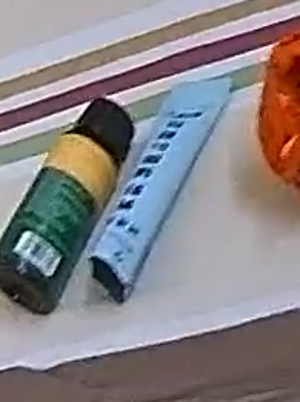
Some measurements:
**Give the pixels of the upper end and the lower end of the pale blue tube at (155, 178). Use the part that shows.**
(215, 70) and (100, 289)

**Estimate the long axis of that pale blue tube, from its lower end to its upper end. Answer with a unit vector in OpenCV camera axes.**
x=0.38, y=-0.65, z=0.66

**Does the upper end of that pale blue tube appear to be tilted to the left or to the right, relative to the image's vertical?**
Right.

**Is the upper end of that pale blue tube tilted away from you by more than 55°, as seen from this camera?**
No.

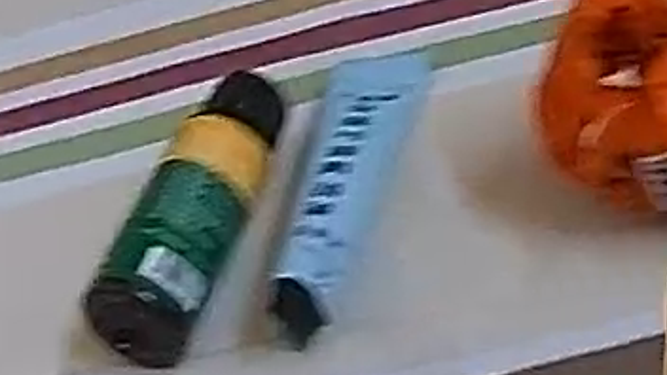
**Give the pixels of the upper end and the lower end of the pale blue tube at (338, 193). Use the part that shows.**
(392, 43) and (289, 344)

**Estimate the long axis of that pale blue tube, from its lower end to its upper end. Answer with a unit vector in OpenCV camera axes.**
x=0.21, y=-0.59, z=0.78

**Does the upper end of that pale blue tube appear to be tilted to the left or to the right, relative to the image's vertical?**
Right.

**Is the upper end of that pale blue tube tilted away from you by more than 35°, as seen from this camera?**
Yes.

